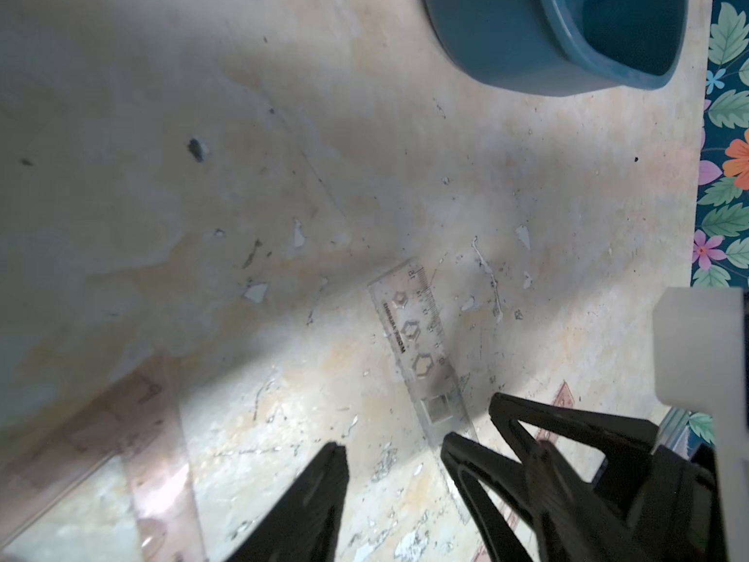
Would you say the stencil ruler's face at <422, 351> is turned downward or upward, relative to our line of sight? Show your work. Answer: Normal (right, down, forward): (0.49, 0.11, -0.87)
Result: down
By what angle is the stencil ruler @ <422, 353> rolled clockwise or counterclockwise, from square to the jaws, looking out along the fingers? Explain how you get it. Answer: Ends: upper <393, 264>; lower <453, 451>
Axis, lower to upper (right, down, forward): (-0.33, -0.90, -0.30)
Fingers: (0.18, -0.47, 0.86)
Result: 15 degrees CCW
